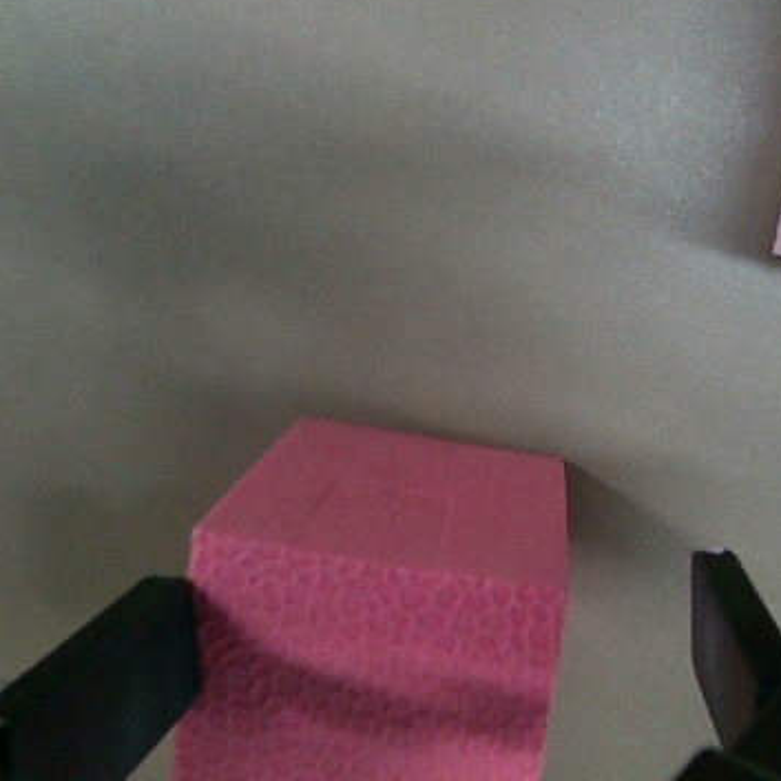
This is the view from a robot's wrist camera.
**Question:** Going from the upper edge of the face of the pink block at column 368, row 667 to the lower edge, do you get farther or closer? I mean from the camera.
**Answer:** Farther.

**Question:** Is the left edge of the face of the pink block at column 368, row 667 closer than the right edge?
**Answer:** No.

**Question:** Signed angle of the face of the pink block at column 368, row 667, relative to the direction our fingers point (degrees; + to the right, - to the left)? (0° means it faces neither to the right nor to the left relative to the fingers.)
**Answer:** -3

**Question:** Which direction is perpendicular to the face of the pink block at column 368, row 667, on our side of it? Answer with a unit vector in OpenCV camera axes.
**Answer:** (-0.16, 0.24, -0.96)

